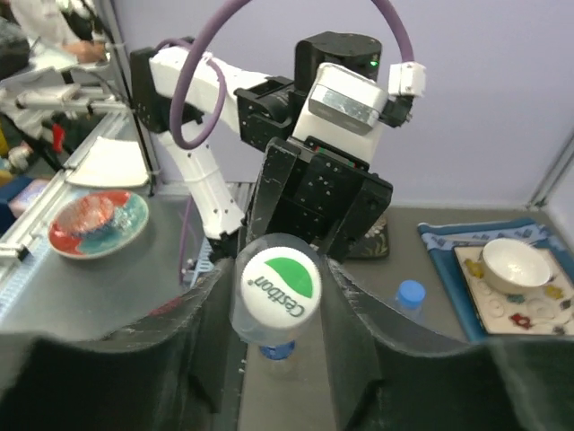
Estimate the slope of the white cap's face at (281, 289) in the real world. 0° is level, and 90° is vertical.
37°
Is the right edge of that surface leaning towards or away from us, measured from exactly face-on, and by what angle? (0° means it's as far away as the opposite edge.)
0°
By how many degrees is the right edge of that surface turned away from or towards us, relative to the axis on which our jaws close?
0°
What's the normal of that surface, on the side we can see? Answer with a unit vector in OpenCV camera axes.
[0.01, -0.15, -0.99]
